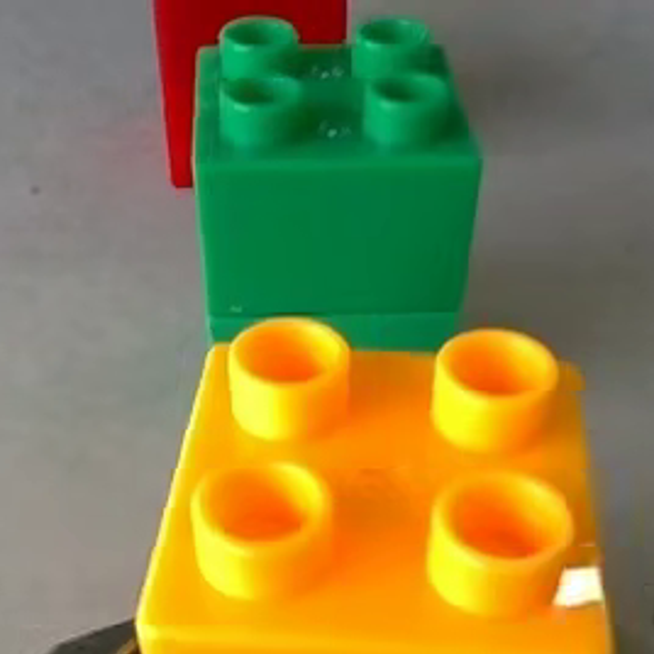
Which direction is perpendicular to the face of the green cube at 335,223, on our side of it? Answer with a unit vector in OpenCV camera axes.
[0.08, 0.51, -0.86]
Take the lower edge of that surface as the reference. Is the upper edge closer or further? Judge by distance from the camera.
closer
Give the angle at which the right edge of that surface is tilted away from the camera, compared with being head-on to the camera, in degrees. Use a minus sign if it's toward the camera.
6
